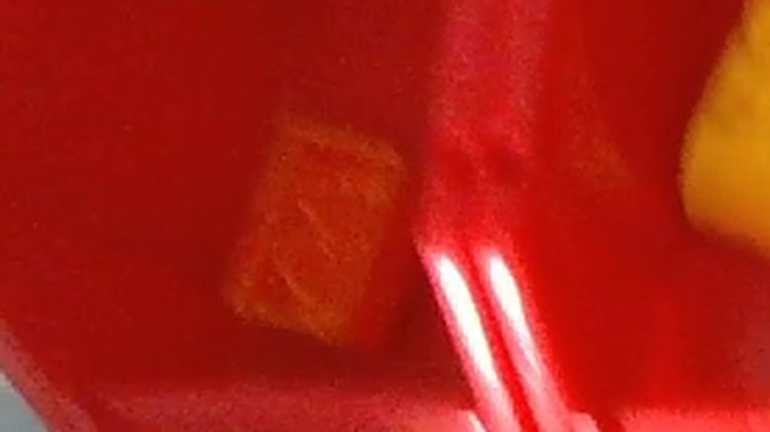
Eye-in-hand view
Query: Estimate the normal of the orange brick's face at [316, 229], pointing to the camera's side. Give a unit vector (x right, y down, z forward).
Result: (-0.50, -0.34, -0.80)
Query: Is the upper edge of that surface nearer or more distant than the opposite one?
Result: More distant.
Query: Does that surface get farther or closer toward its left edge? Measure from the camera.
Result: Farther.
